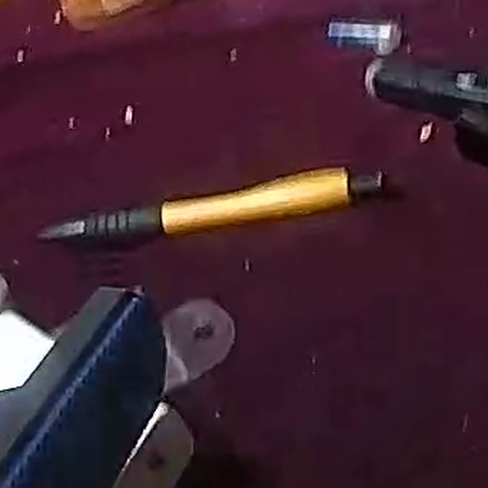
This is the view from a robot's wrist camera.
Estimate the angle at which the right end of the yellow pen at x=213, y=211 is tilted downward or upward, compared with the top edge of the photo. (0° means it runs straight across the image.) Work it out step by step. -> Ends: right x=387, y=180; left x=41, y=239
Result: Upward by 10 deg.
